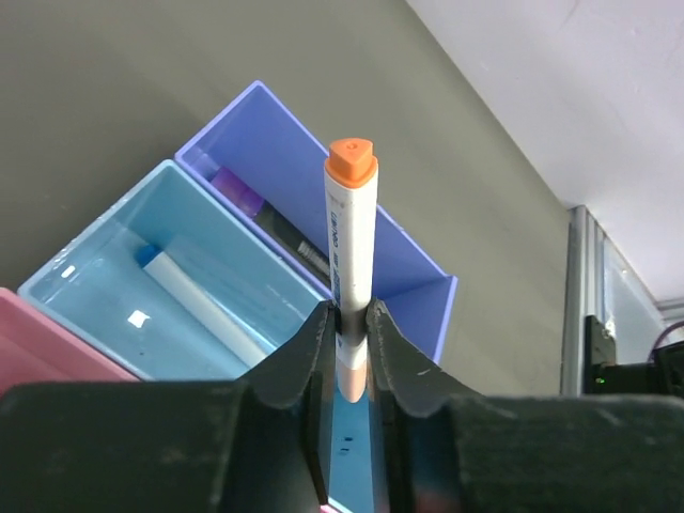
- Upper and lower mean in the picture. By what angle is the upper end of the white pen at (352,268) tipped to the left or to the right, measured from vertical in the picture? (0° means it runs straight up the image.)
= 0 degrees.
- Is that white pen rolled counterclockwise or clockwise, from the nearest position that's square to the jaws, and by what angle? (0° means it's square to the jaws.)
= 1 degree CW.
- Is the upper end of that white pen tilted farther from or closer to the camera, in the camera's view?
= Closer.
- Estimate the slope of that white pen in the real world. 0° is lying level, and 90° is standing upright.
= 45 degrees.
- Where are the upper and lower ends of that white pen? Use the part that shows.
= (351,138) and (352,401)
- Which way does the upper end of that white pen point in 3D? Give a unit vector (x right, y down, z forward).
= [-0.02, -0.71, -0.70]
